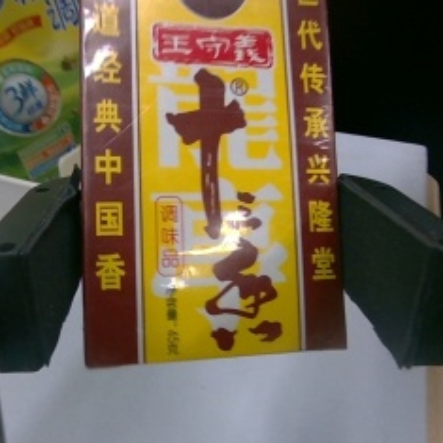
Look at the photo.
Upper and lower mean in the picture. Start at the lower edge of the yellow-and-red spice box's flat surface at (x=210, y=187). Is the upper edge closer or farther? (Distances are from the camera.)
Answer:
Farther
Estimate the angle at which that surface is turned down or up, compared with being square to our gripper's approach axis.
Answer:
Up by 23 degrees
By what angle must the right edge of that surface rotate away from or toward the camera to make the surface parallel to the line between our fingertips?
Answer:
Turn it toward the camera by 6 degrees
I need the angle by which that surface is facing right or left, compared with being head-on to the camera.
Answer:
Right by 10 degrees
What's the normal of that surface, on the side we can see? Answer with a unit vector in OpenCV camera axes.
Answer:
x=0.20, y=-0.11, z=-0.97
